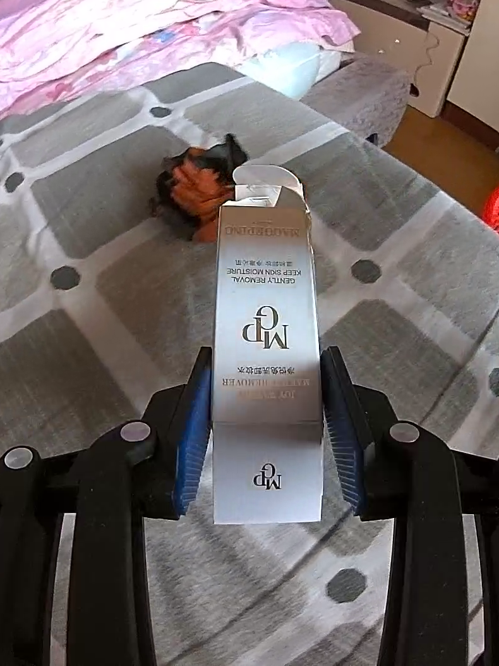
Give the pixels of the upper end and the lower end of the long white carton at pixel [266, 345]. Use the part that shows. [264, 164] and [268, 524]
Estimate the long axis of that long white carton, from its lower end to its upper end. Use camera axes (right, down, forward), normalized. [0.01, -0.94, 0.34]
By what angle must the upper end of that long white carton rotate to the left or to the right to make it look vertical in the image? Turn it 1° to the right
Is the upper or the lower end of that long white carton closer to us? The lower end
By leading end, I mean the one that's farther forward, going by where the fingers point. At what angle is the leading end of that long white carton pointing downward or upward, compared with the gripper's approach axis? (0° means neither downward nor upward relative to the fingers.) 45° upward
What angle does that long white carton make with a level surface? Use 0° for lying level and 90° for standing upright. 6°
